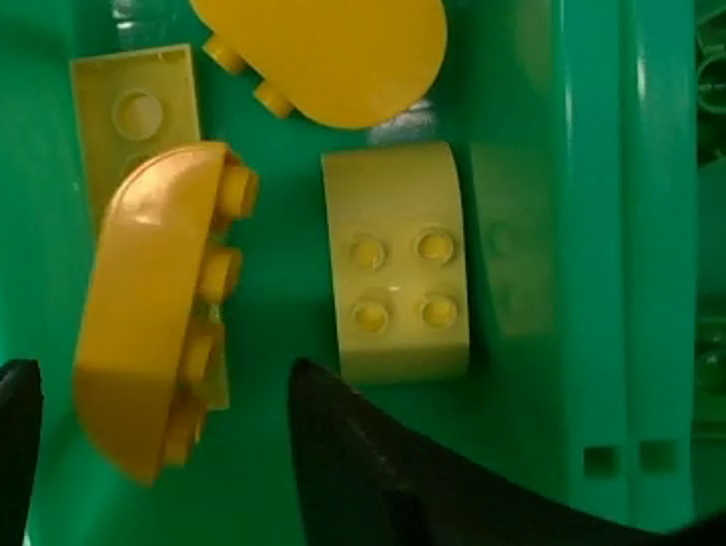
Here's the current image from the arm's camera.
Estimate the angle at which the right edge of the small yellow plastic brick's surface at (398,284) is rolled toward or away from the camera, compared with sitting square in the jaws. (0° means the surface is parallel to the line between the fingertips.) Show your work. Normal (right, down, forward): (0.09, 0.20, -0.98)
Line between the fingertips: (0.97, -0.01, 0.23)
Result: toward by 8 degrees
